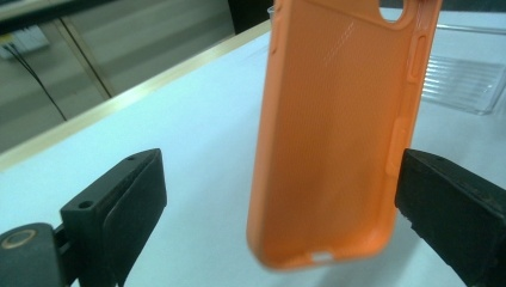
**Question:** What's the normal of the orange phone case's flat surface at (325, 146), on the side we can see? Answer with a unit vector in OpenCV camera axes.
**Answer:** [0.33, 0.08, -0.94]

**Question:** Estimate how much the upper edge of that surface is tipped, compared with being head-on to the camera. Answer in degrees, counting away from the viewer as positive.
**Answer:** -6

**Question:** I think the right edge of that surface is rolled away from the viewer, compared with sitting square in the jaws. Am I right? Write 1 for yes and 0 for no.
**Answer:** 1

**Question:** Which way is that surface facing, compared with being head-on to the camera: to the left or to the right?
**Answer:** right

